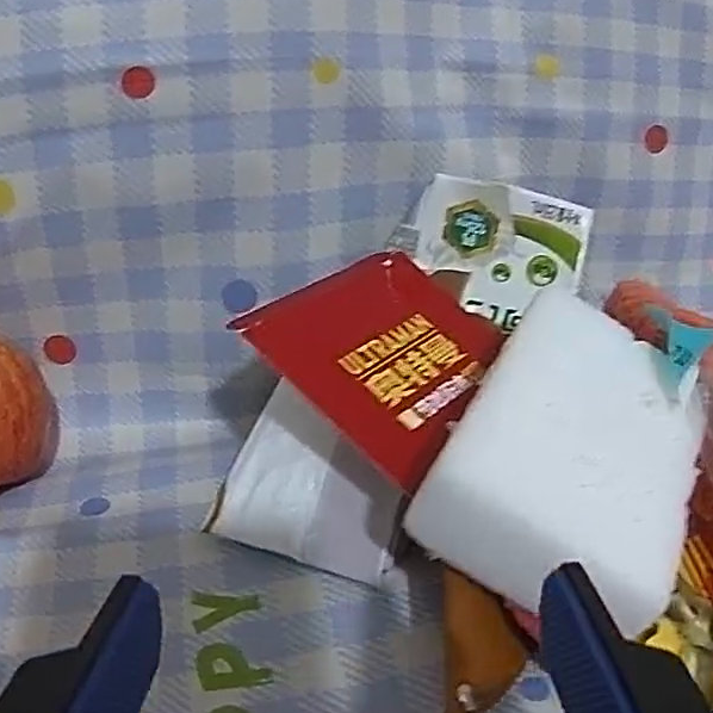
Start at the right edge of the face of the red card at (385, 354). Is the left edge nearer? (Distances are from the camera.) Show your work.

Normal (right, down, forward): [0.27, -0.67, -0.69]
Result: yes

